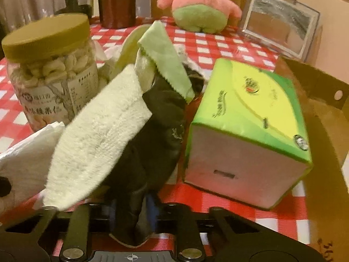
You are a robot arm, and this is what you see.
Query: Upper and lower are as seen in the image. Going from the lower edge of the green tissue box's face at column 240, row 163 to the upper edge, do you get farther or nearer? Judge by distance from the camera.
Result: nearer
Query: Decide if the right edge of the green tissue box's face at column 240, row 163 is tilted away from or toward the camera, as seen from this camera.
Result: toward the camera
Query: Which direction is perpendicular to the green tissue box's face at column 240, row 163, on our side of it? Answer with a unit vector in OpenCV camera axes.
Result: (-0.32, 0.64, -0.70)
